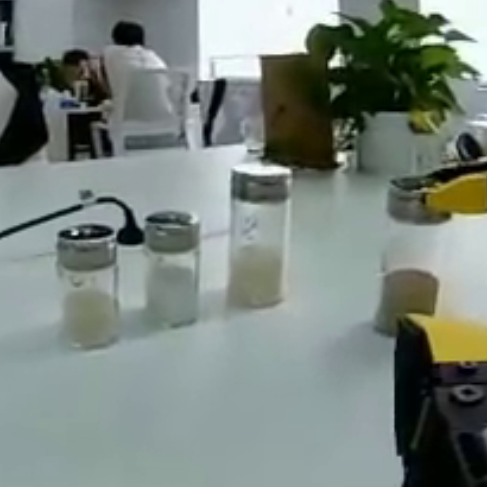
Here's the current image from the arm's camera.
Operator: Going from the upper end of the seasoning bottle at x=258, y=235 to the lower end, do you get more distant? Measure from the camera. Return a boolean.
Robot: true
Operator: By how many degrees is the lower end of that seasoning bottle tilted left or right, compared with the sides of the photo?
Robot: left by 2 degrees
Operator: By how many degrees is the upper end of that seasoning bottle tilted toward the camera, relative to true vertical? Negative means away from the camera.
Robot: 0
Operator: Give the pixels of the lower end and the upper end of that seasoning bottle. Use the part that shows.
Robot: x=254, y=308 and x=260, y=162
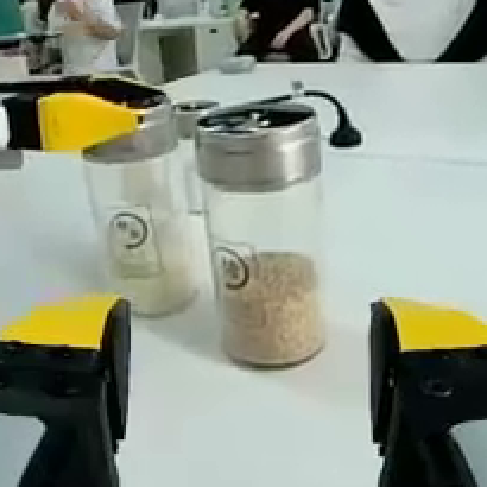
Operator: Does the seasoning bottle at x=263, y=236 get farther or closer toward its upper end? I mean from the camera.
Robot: closer
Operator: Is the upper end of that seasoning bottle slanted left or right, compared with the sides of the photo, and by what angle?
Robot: left by 4 degrees
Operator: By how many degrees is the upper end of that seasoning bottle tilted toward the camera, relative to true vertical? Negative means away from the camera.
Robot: 0
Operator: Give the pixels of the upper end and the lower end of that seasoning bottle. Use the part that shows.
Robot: x=254, y=106 and x=271, y=364
